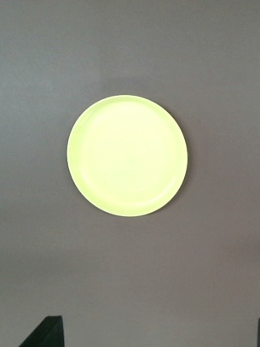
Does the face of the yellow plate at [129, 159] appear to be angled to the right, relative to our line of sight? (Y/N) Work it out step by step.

Normal (right, down, forward): x=-0.17, y=0.14, z=-0.98
Result: N

